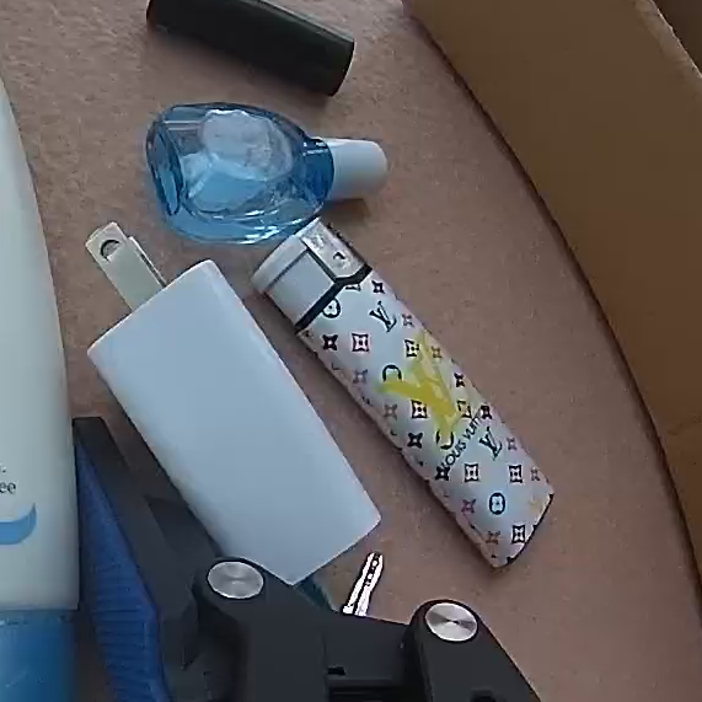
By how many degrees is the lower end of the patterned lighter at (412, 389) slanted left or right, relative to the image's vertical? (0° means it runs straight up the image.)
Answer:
right by 39°
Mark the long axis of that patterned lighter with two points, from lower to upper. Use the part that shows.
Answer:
(528, 545) and (283, 241)
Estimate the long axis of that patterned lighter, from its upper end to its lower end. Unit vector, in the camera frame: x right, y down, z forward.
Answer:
[0.67, 0.74, 0.06]
